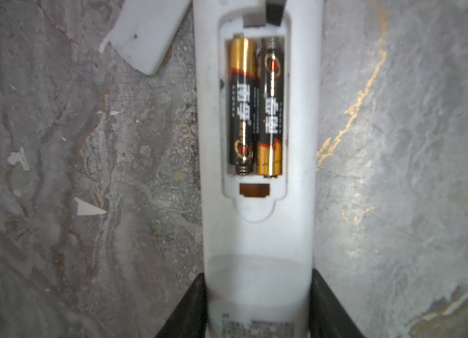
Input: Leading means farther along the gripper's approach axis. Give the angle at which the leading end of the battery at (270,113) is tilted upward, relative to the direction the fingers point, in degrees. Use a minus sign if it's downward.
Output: 71
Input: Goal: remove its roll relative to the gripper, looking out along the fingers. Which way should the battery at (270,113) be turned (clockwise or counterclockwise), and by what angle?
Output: turn it 1° CCW
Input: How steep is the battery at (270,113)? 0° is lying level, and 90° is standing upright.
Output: 1°
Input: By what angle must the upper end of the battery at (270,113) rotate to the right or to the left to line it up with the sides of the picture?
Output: turn it 1° left
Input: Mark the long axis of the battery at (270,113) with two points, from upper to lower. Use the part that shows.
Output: (271,37) and (269,176)
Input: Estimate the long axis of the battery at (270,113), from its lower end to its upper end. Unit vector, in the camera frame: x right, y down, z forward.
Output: [0.00, -0.99, -0.10]
